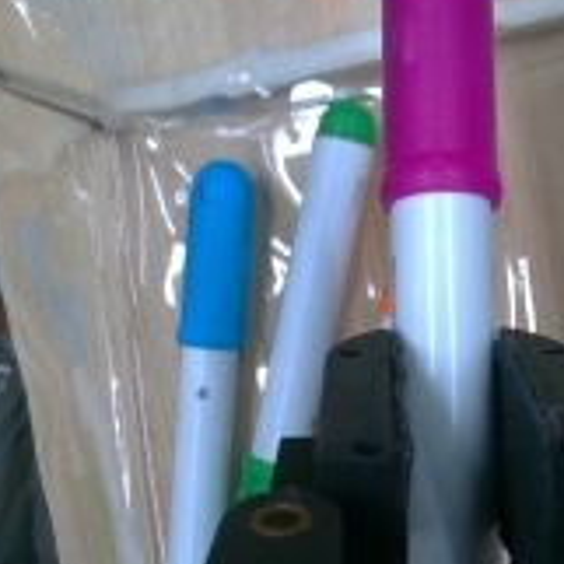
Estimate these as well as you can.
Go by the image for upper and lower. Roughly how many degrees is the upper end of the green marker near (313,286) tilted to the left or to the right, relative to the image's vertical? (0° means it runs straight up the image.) 12 degrees right
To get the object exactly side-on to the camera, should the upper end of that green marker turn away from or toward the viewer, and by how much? 0 degrees
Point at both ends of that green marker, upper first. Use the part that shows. (351,102) and (277,466)
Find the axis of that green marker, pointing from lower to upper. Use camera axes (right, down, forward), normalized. (0.20, -0.98, 0.00)
